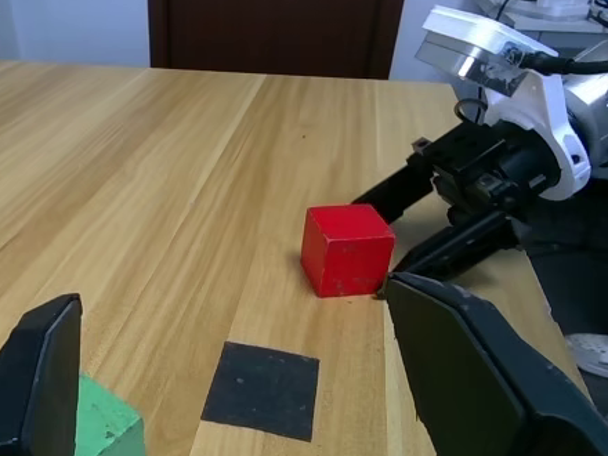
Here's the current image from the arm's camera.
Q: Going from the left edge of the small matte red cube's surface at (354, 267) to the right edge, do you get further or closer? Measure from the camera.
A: Further
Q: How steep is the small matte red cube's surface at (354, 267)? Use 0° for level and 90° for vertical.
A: 89°
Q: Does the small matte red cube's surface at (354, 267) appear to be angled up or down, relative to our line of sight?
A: Down
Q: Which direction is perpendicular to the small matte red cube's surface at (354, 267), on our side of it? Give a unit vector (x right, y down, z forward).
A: x=0.30, y=0.48, z=-0.82
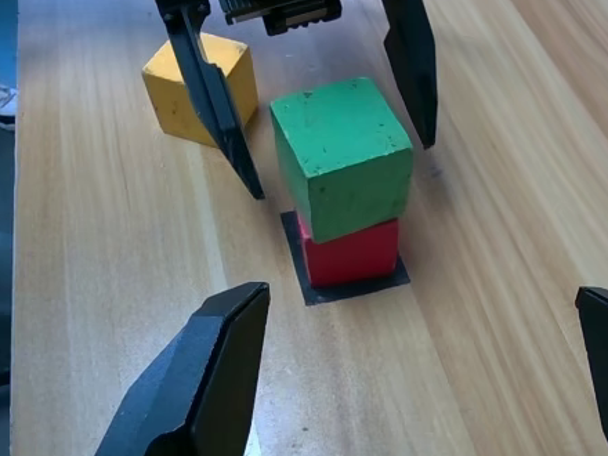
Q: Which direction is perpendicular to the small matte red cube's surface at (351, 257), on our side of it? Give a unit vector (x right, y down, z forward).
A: x=0.16, y=0.78, z=-0.60
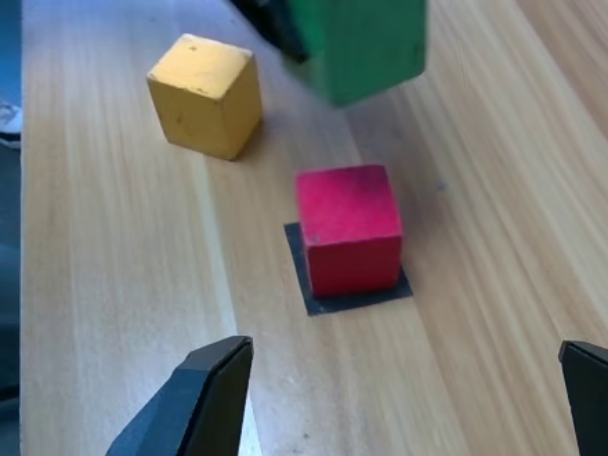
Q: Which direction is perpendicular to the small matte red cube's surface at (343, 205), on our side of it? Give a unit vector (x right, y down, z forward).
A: x=-0.06, y=-0.60, z=-0.80
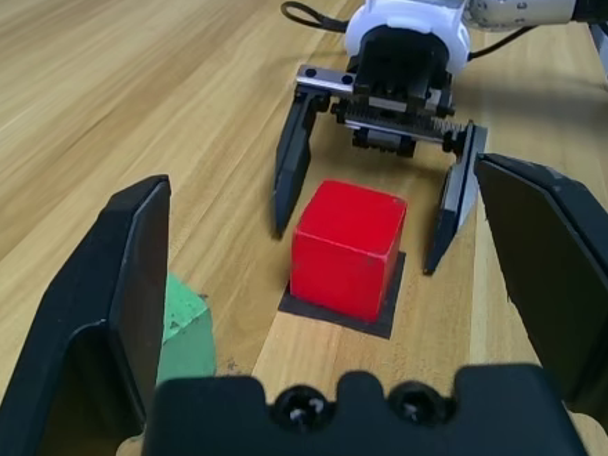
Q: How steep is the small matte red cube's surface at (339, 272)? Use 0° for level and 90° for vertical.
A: 89°
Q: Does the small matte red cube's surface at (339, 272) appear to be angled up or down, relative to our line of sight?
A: Down
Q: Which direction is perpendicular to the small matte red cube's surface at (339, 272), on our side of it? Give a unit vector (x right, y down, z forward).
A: x=-0.33, y=0.60, z=-0.73
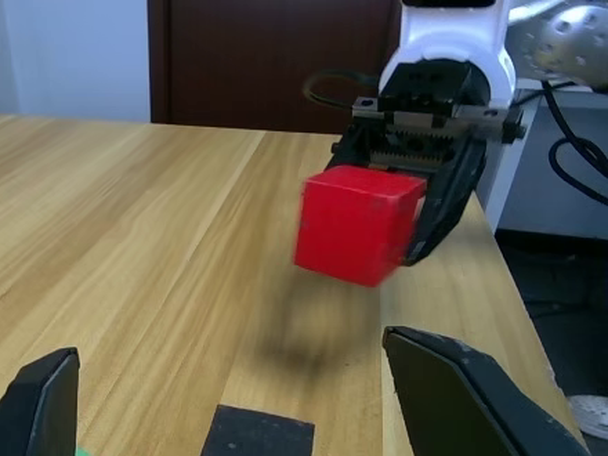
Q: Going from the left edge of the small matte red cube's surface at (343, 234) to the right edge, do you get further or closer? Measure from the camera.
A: Closer
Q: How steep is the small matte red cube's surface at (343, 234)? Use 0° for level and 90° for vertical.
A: 84°
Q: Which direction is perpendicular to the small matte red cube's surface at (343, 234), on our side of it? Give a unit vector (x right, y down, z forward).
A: x=-0.42, y=0.20, z=-0.89
